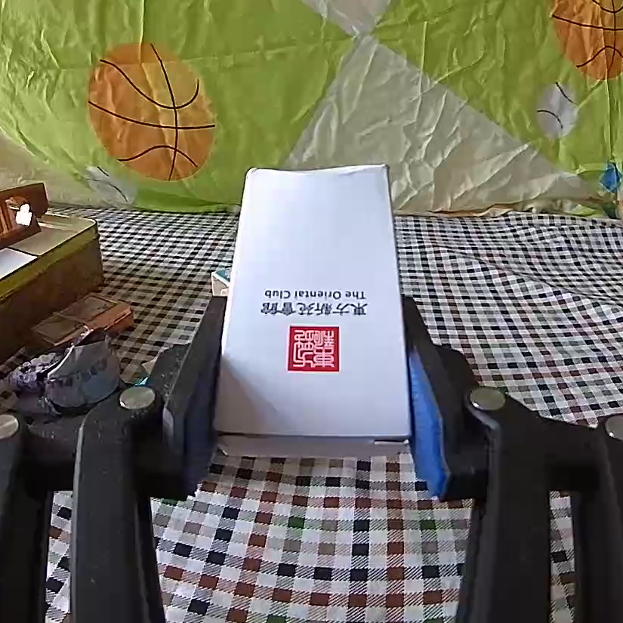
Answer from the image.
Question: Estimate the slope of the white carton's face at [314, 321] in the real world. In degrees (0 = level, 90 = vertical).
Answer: 35 degrees

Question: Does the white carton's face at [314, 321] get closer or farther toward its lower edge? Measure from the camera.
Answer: closer

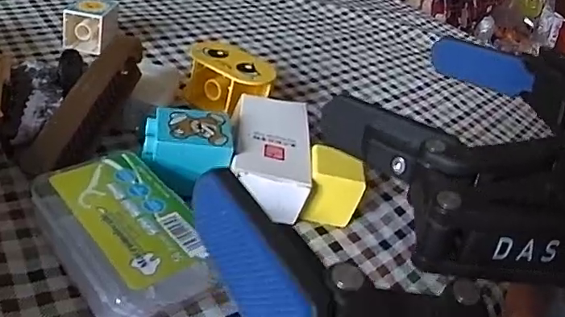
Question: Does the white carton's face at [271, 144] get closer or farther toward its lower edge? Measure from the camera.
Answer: closer

